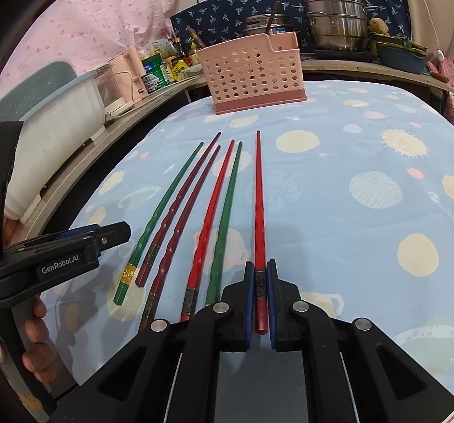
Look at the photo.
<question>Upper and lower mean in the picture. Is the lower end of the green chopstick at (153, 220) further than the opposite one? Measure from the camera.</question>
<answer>nope</answer>
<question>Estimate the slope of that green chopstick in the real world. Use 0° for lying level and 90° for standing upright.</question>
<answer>0 deg</answer>
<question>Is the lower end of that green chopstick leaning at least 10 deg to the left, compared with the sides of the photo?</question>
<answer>yep</answer>
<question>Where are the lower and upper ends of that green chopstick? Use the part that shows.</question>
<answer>(116, 304) and (202, 142)</answer>
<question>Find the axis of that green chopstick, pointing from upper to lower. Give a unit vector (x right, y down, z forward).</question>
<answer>[-0.25, 0.75, -0.62]</answer>
